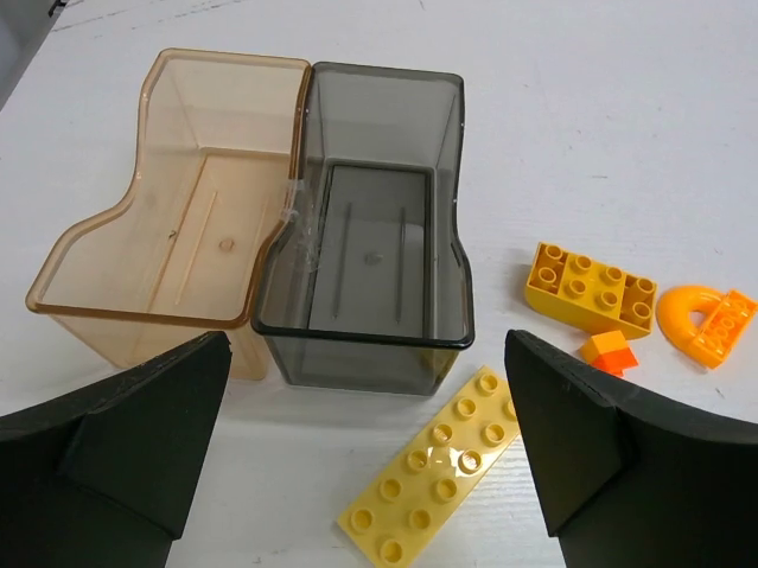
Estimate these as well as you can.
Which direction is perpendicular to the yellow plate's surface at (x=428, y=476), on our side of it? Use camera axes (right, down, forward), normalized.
x=0.07, y=-0.55, z=-0.83
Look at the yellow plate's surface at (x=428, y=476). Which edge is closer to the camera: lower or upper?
the lower edge
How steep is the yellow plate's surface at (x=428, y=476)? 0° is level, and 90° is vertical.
2°
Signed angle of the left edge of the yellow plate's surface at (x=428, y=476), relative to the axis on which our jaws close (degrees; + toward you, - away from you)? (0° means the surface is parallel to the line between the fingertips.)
5
